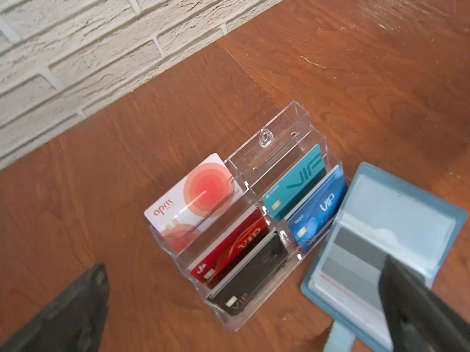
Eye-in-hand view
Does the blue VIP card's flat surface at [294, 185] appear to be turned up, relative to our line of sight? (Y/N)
N
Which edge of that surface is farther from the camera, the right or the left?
The right edge.
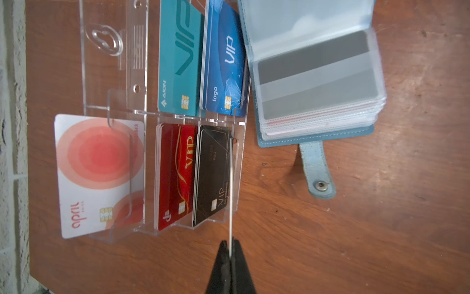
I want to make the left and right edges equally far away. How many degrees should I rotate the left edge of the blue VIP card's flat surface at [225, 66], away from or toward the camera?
Turn it away from the camera by 42 degrees.
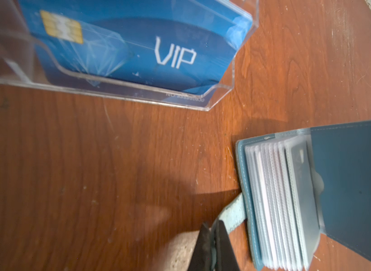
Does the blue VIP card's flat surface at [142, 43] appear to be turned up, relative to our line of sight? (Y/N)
N
